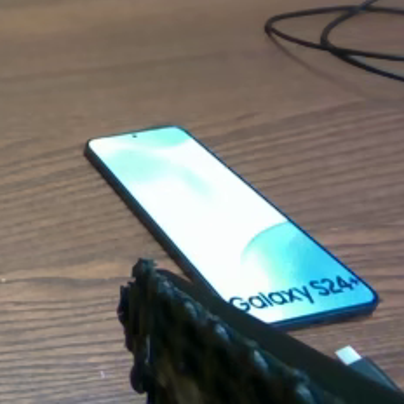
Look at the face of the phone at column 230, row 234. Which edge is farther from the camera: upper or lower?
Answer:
upper
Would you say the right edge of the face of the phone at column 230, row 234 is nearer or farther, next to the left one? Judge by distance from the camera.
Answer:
farther
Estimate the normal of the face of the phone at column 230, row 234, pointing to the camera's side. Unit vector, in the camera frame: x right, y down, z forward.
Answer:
x=0.24, y=-0.75, z=-0.62
